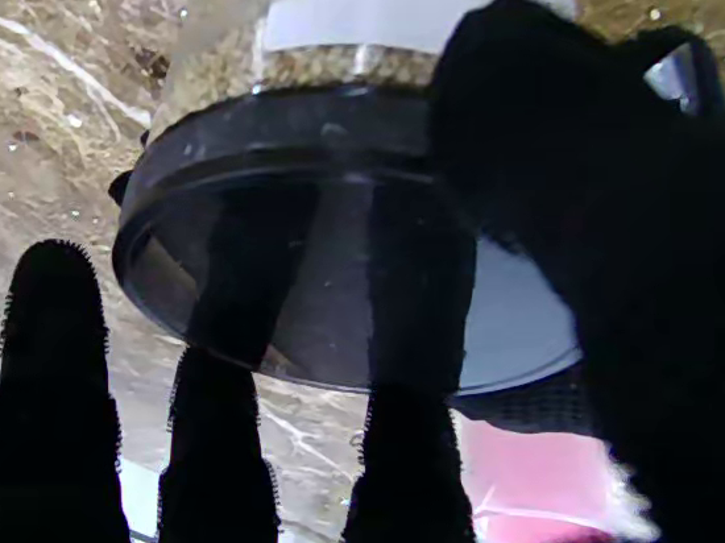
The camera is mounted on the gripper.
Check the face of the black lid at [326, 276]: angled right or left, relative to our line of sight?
Left.
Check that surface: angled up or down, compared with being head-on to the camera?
Down.
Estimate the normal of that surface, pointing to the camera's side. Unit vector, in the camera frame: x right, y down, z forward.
[-0.09, 0.81, -0.58]
